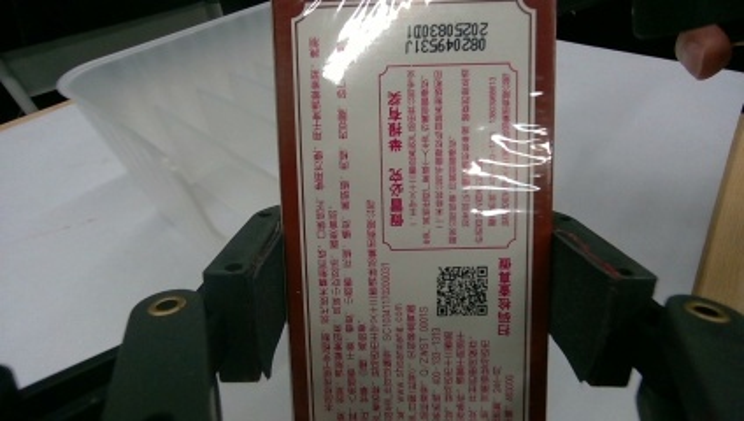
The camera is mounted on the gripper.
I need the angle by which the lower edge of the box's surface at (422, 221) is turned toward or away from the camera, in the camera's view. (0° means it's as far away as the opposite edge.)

away by 7°

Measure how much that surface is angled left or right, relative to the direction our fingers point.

left by 1°

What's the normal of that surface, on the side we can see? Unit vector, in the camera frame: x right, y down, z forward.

x=-0.02, y=0.08, z=-1.00

